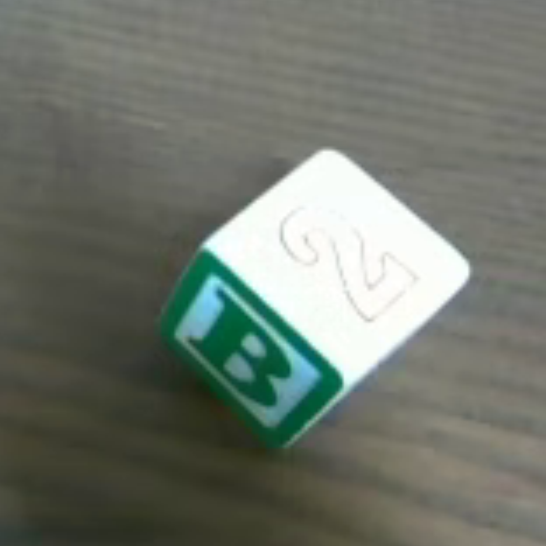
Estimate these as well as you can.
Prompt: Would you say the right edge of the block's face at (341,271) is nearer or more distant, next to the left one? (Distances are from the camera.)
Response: More distant

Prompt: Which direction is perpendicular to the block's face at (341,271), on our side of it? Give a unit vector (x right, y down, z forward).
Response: [0.33, -0.45, -0.83]

